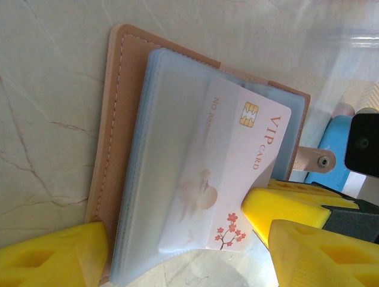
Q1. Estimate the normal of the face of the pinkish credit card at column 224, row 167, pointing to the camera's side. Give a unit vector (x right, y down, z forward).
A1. x=0.51, y=0.30, z=-0.80

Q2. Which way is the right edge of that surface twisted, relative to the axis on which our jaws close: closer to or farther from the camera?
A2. Farther from the camera.

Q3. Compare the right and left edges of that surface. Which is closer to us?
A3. The left edge.

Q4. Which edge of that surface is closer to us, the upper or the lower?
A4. The upper edge.

